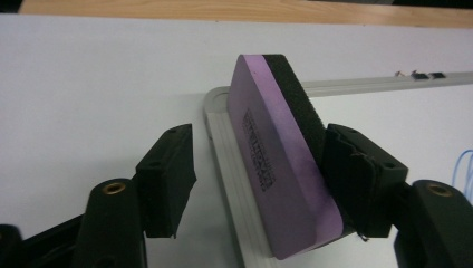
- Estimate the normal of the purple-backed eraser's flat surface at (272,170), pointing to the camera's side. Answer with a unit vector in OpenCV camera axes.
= x=-0.93, y=0.09, z=-0.36
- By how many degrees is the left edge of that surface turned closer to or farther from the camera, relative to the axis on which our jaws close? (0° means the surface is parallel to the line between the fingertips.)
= farther by 68°
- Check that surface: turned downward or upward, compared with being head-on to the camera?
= down
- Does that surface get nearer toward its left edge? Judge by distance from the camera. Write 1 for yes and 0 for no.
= 0
